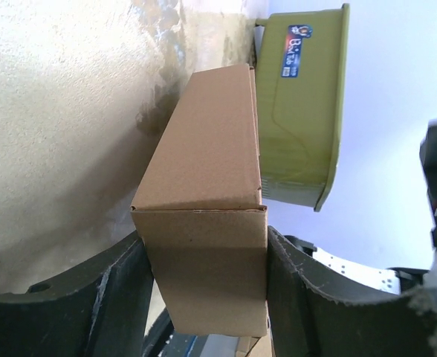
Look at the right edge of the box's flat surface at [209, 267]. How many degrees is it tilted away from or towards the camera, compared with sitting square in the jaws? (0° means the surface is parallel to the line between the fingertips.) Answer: 4 degrees towards
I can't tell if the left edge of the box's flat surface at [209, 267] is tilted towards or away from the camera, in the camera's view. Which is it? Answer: away
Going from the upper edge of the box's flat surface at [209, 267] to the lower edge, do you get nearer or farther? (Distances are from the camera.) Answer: farther
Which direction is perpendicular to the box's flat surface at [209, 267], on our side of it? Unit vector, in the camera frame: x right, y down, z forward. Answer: x=-0.08, y=0.57, z=-0.82
